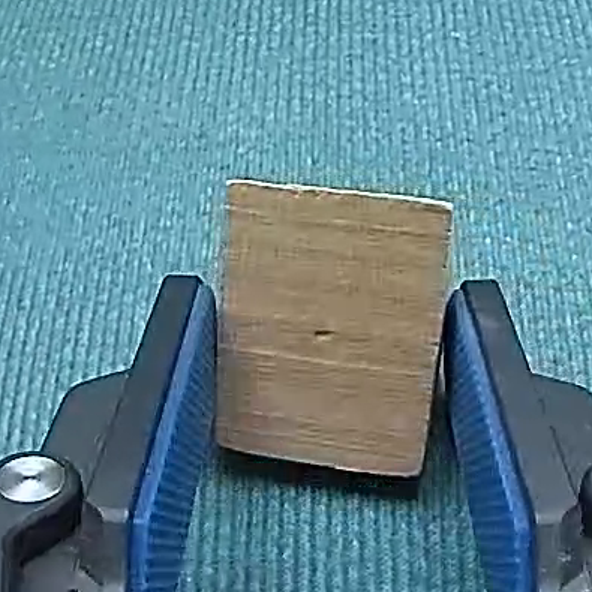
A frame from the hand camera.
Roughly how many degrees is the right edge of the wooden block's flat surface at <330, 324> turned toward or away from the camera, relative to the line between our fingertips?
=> toward by 13°
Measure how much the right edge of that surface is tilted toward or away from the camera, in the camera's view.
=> toward by 12°
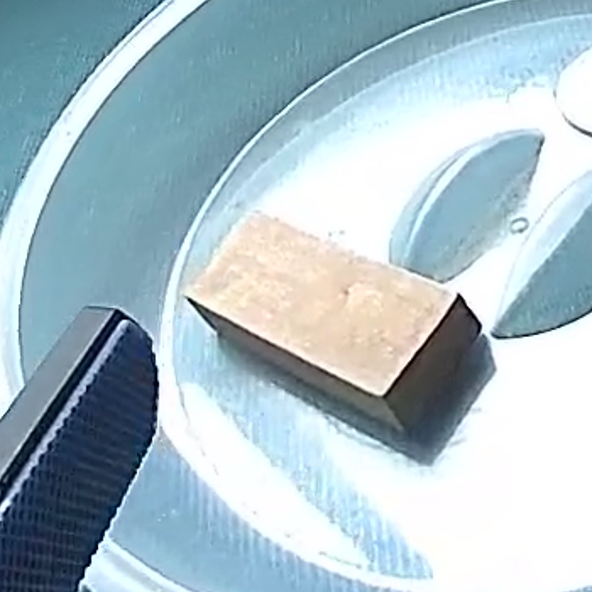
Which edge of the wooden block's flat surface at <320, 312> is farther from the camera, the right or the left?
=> left
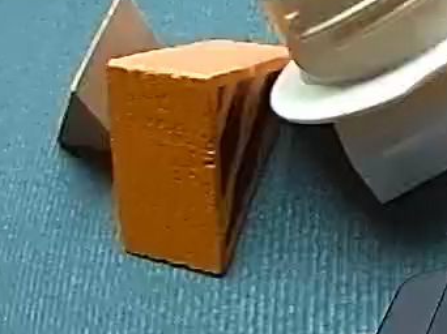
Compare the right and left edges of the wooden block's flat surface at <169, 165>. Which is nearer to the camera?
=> right
